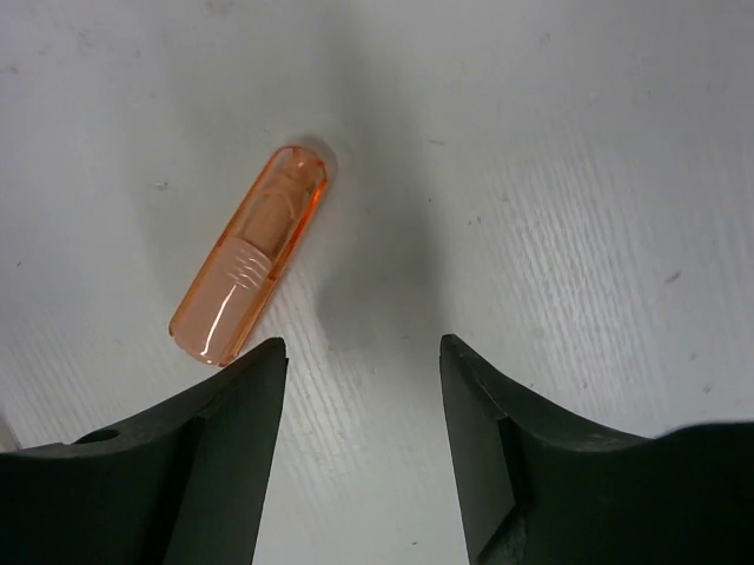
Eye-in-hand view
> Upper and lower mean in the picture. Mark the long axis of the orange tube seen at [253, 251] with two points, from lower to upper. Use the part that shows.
[194, 357] and [310, 149]
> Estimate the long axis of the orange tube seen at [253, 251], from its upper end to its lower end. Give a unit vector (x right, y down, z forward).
[-0.52, 0.83, 0.18]
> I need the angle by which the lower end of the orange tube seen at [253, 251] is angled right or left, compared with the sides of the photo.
29 degrees left.
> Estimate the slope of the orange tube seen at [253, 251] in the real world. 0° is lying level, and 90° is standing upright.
4 degrees.
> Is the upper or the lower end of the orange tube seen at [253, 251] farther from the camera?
Lower.
